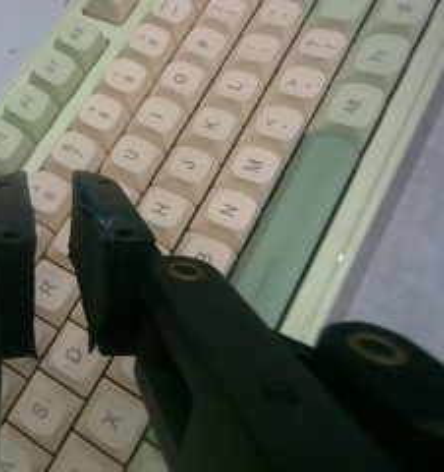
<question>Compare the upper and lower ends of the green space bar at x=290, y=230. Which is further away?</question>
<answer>upper</answer>
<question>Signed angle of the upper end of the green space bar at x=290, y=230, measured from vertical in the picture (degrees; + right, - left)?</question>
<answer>25</answer>
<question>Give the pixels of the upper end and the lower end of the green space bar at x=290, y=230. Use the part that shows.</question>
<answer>x=334, y=136 and x=249, y=316</answer>
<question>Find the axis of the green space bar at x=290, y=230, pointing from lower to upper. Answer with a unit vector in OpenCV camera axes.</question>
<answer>(0.39, -0.81, 0.44)</answer>
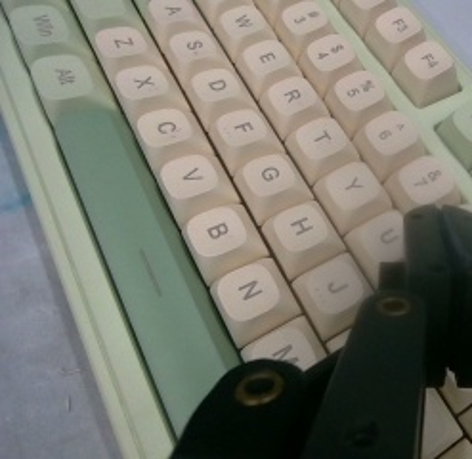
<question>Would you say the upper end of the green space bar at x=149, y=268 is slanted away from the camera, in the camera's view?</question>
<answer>yes</answer>
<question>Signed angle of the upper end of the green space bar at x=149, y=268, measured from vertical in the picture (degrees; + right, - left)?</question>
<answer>-24</answer>
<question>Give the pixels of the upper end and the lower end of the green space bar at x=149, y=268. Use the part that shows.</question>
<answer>x=78, y=111 and x=214, y=412</answer>
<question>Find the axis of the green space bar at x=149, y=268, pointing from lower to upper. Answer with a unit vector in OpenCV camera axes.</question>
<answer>(-0.40, -0.78, 0.48)</answer>
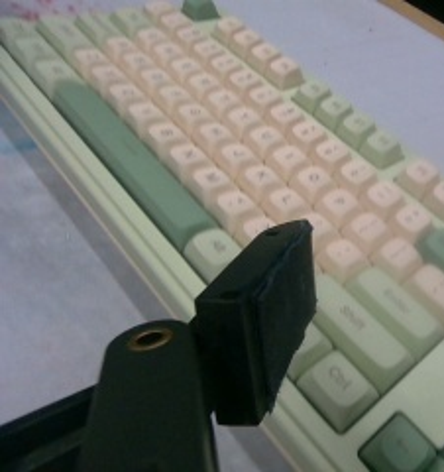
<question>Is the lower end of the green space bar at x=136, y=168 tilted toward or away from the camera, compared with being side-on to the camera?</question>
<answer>toward</answer>
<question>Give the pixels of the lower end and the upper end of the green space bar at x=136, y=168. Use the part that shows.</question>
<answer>x=198, y=239 and x=61, y=84</answer>
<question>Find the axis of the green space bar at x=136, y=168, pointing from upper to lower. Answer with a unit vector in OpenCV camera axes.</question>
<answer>(0.51, 0.61, -0.60)</answer>
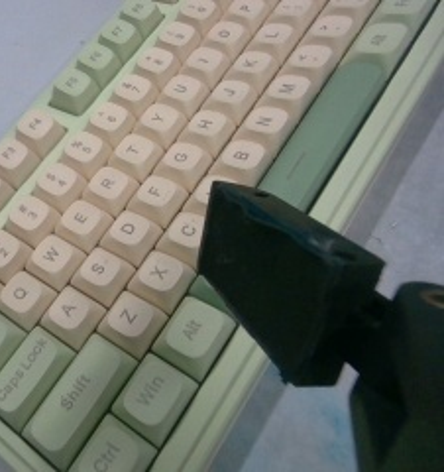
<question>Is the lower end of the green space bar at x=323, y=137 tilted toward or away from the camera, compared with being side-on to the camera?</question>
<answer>toward</answer>
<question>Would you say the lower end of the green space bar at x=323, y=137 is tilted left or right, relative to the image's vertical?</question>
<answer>left</answer>
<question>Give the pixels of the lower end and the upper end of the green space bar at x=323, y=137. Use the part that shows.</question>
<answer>x=281, y=200 and x=372, y=63</answer>
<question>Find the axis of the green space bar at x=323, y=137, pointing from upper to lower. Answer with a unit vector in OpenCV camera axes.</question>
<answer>(-0.47, 0.74, -0.48)</answer>
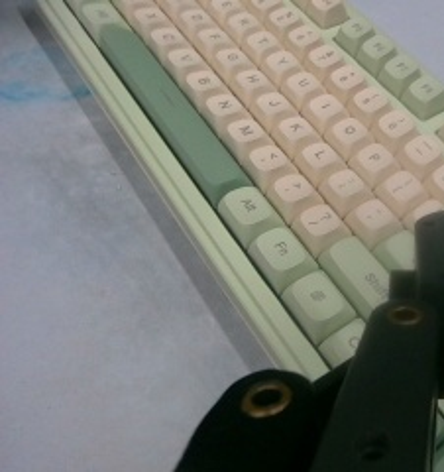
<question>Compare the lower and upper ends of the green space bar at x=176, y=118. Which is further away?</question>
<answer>upper</answer>
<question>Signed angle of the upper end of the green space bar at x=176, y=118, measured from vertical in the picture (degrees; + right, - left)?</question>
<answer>-37</answer>
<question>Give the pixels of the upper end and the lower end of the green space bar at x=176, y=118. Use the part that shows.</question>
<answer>x=105, y=26 and x=234, y=194</answer>
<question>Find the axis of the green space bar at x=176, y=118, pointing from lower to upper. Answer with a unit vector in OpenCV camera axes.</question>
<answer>(-0.45, -0.69, 0.57)</answer>
